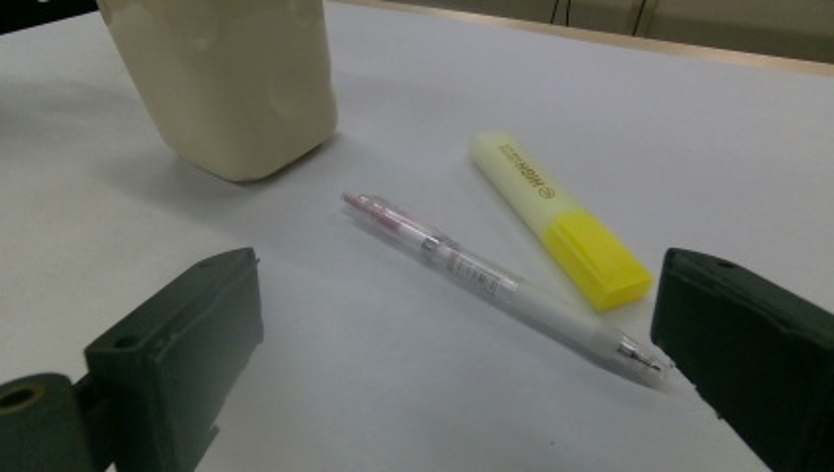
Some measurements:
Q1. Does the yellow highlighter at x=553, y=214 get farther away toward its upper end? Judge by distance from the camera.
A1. yes

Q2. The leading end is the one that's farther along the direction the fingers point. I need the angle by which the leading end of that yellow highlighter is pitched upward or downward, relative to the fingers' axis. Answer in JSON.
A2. {"direction": "up", "degrees": 23}

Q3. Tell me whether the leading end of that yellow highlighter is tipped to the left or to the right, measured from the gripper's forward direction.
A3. left

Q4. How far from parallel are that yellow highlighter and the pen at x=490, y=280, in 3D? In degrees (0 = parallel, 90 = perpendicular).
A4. 30°

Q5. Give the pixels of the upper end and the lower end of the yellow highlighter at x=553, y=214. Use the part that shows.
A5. x=477, y=136 and x=636, y=299

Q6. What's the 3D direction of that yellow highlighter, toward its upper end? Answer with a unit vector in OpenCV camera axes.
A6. [-0.35, -0.62, 0.70]

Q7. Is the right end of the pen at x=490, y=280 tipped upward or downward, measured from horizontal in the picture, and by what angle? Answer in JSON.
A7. {"direction": "down", "degrees": 30}

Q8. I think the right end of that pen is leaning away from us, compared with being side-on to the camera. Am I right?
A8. no

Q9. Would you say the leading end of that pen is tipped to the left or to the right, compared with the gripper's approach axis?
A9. left

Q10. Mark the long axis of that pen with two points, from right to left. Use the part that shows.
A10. x=662, y=380 and x=342, y=194

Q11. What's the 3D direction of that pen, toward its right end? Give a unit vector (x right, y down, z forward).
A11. [0.77, 0.44, -0.46]

